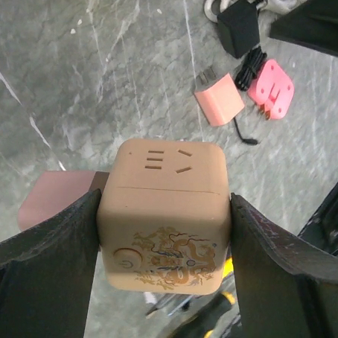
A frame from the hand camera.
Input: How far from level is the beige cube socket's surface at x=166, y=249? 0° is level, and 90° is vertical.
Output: 47°
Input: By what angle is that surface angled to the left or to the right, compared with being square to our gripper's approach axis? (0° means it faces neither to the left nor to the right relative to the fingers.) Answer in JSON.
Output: {"direction": "left", "degrees": 3}
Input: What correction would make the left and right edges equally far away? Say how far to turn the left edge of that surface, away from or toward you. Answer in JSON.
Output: {"turn": "toward", "degrees": 7}
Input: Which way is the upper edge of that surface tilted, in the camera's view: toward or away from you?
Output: toward
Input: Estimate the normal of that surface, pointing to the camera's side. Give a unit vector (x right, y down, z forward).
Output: [-0.08, 0.51, -0.86]
